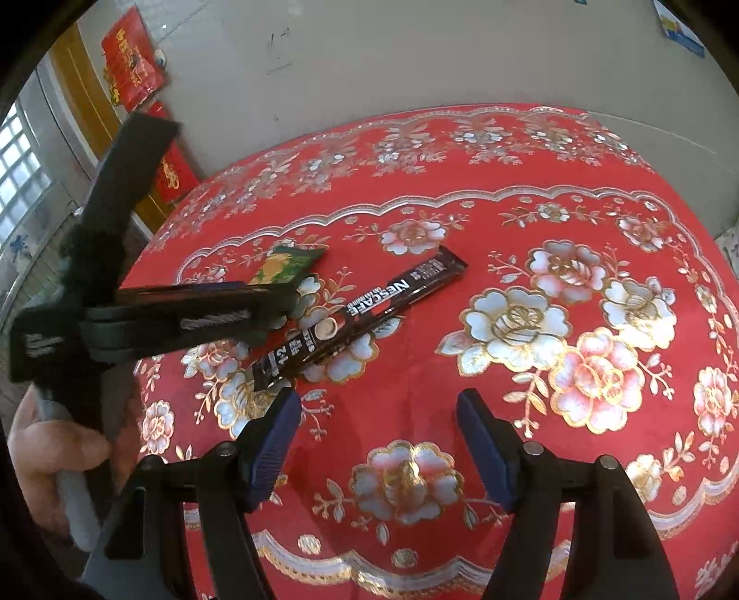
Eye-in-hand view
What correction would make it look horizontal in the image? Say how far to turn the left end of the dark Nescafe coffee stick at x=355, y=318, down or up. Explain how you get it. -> Ends: left x=250, y=381; right x=462, y=256
Result: Turn it up by 31°
